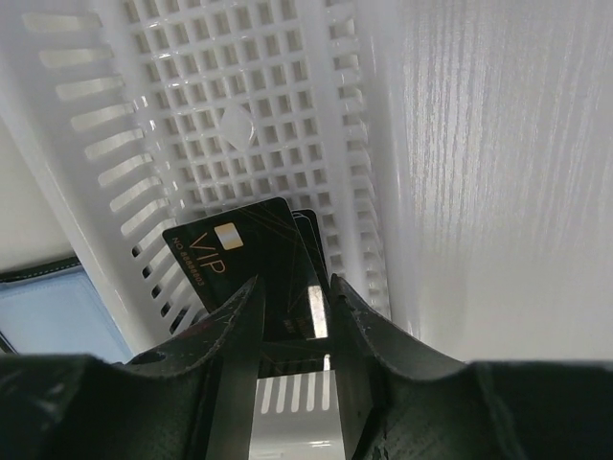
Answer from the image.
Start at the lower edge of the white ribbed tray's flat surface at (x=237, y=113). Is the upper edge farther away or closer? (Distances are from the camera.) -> Closer.
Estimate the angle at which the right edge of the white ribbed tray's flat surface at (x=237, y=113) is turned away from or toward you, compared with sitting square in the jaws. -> 4° toward me.
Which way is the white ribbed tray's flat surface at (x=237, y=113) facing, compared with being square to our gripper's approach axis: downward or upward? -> Upward.
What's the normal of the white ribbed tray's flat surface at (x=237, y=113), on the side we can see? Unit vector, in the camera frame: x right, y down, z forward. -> x=-0.07, y=0.45, z=-0.89
